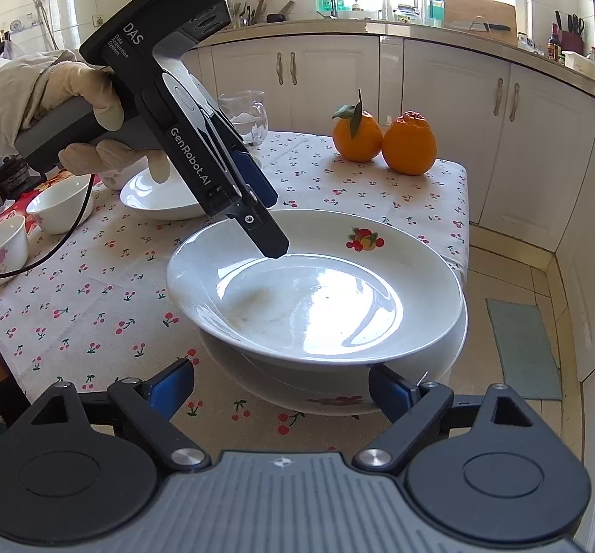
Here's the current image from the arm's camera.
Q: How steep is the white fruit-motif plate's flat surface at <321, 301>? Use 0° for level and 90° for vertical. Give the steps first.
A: Normal (right, down, forward): x=-0.14, y=-0.75, z=-0.65
Up: x=-0.03, y=-0.75, z=-0.66
Result: 7 degrees
